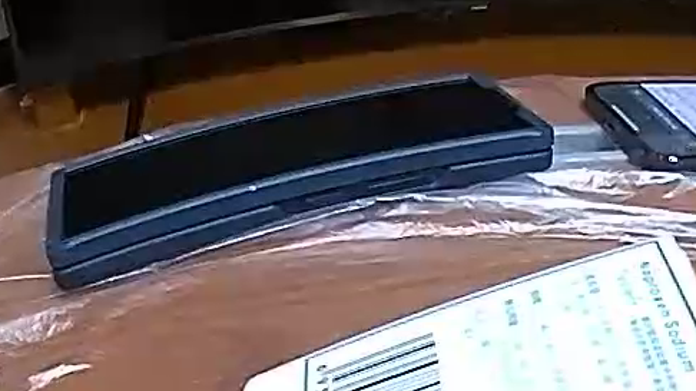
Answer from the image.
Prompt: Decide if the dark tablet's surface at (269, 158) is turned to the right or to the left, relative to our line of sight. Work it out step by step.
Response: Normal (right, down, forward): x=-0.10, y=-0.88, z=-0.46
Result: left

